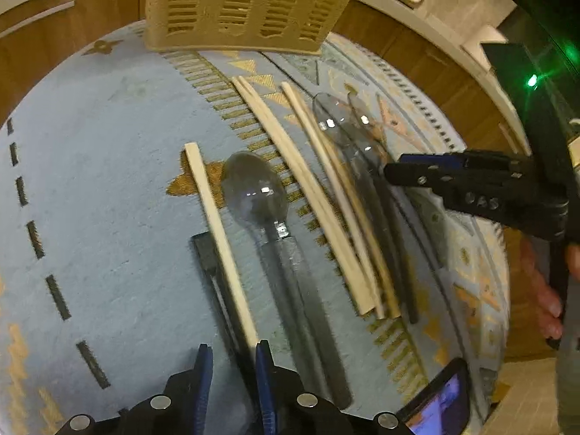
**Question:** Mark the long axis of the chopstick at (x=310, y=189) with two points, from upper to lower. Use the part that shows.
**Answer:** (x=235, y=76) and (x=368, y=312)

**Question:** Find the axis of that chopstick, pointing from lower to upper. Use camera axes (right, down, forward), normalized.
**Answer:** [-0.44, -0.87, 0.22]

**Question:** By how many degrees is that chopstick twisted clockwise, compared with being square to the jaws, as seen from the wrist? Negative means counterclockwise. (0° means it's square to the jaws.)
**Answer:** -26

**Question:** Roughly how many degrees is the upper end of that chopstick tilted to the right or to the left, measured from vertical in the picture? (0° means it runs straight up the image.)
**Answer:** 29 deg left

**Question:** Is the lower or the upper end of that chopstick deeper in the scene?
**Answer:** upper

